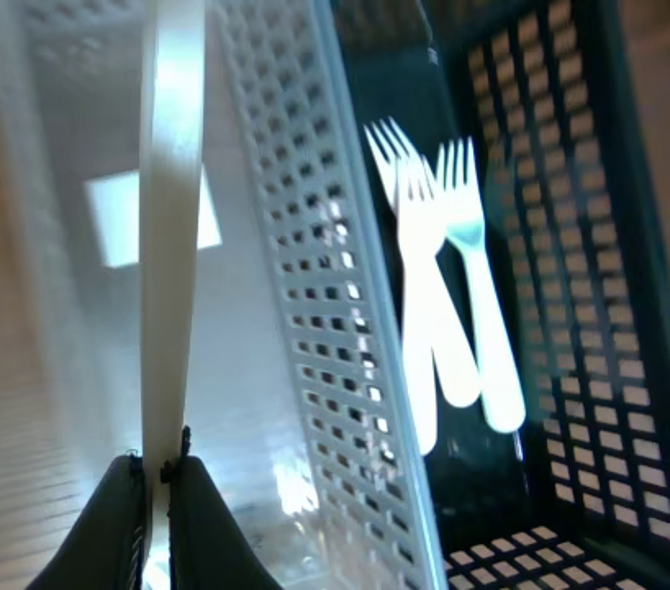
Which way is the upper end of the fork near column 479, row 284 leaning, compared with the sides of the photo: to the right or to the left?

Left.

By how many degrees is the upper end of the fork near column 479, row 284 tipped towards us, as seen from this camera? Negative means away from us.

7

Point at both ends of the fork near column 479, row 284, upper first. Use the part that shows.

column 451, row 142 and column 508, row 431

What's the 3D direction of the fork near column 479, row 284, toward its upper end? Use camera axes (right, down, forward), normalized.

x=-0.19, y=-0.98, z=-0.10

